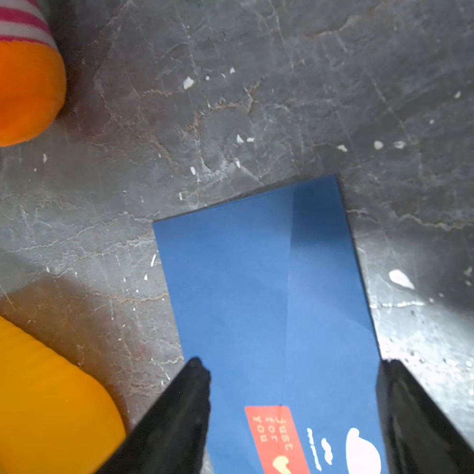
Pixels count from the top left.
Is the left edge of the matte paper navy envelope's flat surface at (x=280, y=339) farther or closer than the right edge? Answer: farther
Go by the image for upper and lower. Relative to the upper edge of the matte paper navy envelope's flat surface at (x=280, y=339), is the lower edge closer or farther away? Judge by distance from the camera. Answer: farther away
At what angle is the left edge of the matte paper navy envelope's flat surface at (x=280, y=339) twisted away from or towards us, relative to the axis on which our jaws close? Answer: 26° away
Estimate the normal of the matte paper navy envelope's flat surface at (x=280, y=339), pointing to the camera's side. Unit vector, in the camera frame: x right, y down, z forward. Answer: x=-0.60, y=0.25, z=-0.76
